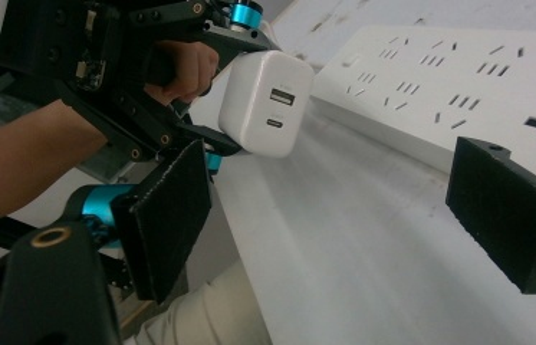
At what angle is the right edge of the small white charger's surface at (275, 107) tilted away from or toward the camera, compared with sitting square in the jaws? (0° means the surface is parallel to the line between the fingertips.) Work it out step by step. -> Normal (right, down, forward): [0.26, 0.27, -0.93]
Line between the fingertips: [0.99, 0.01, -0.11]
Result: 21 deg away
